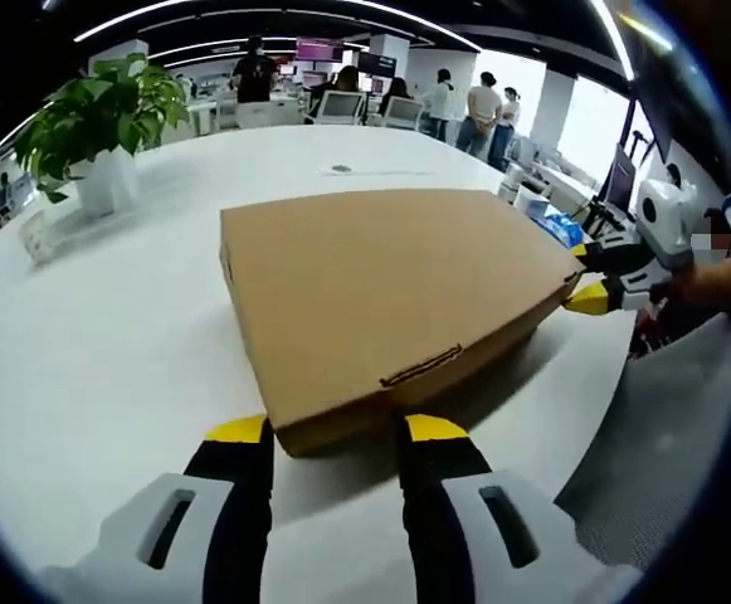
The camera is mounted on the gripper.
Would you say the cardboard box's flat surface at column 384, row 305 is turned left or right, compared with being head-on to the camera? right
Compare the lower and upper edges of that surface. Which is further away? upper
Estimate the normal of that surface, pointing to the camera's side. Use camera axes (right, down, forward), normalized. [0.17, -0.66, -0.73]
